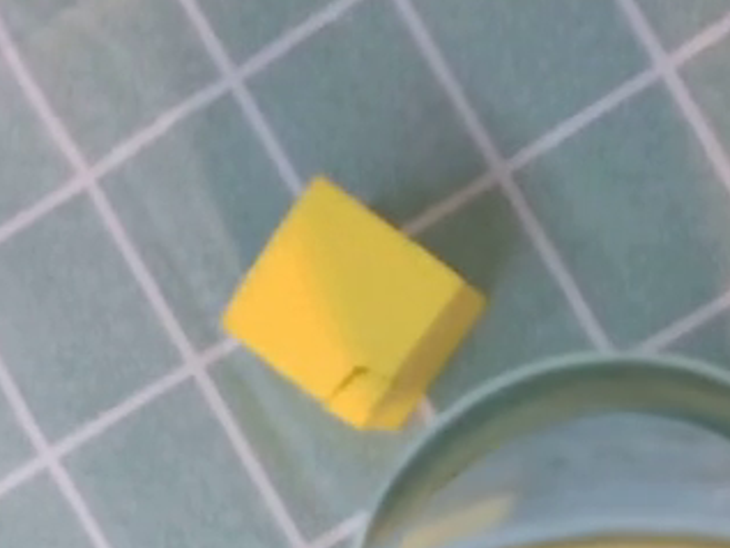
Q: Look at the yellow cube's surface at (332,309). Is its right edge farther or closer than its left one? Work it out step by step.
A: Normal (right, down, forward): [-0.21, -0.09, -0.97]
Result: Closer
